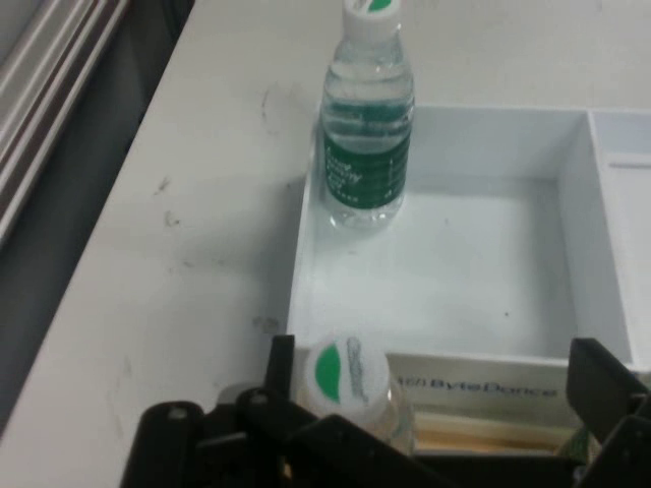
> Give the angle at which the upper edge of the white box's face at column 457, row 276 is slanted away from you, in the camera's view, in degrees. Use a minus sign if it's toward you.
30
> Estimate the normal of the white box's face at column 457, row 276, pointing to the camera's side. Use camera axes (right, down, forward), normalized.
x=-0.04, y=-0.53, z=-0.85
